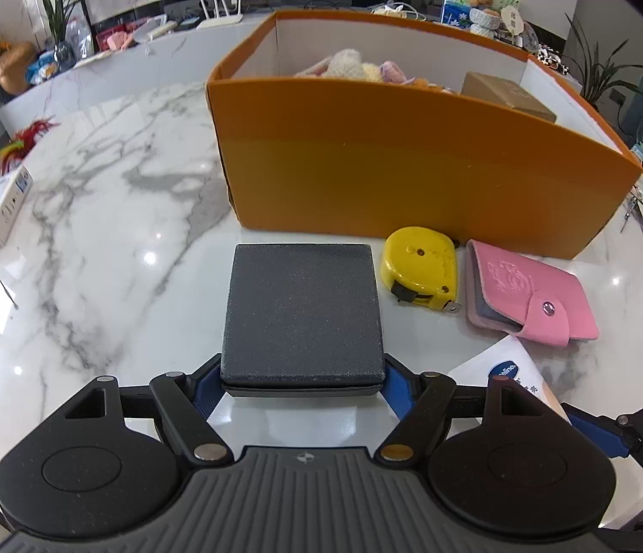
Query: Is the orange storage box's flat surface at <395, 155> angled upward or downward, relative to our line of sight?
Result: down
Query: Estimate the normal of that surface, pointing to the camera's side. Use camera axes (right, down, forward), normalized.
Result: (-0.06, 0.84, -0.54)
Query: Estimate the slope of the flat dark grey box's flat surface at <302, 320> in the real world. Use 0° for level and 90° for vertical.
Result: 1 degree
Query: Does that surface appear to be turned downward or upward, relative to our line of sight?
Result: up
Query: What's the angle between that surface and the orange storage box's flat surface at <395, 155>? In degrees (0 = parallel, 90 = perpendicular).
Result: 89 degrees
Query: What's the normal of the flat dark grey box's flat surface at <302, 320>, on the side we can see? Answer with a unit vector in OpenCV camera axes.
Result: (0.02, -0.53, -0.85)
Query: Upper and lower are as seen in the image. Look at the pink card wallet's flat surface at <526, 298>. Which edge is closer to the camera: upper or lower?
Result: lower
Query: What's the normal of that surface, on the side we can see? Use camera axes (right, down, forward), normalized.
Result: (0.02, -0.57, -0.82)
